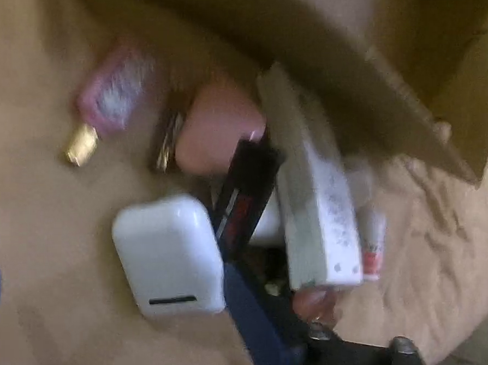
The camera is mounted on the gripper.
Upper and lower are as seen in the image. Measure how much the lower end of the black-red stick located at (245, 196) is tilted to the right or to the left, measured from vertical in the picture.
21 degrees left
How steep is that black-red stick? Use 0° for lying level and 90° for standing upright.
25 degrees
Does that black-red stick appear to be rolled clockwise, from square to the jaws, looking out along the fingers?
yes
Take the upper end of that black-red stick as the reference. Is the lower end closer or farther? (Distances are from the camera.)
farther
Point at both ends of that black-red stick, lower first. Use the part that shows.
(219, 259) and (268, 133)
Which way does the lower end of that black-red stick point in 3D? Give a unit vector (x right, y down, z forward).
[-0.34, 0.90, 0.28]
